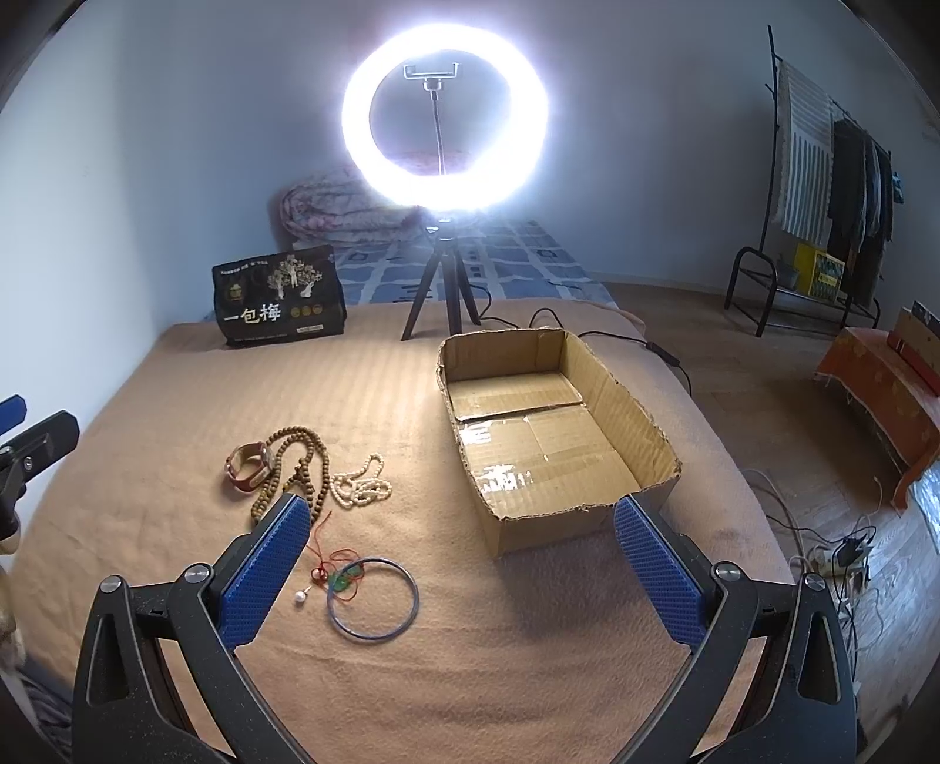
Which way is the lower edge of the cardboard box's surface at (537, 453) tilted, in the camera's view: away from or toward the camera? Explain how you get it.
Normal (right, down, forward): [-0.01, -0.82, -0.57]
Result: toward the camera
